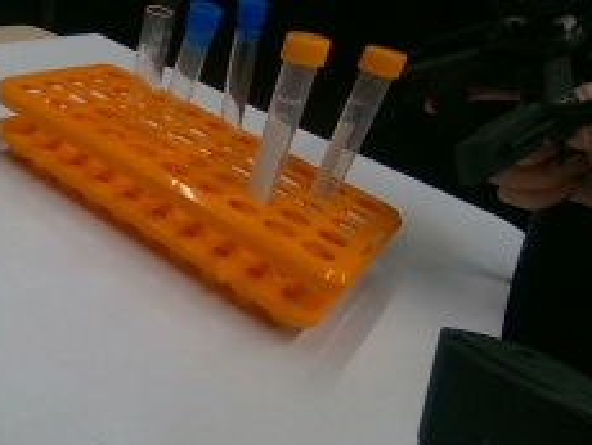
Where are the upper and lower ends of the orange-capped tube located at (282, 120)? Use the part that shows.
(309, 33) and (258, 199)

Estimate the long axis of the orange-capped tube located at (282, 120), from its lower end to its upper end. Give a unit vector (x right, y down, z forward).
[0.28, -0.88, -0.39]

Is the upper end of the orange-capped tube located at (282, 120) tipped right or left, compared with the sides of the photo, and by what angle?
17° right

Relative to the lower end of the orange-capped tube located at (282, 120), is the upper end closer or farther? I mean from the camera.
closer

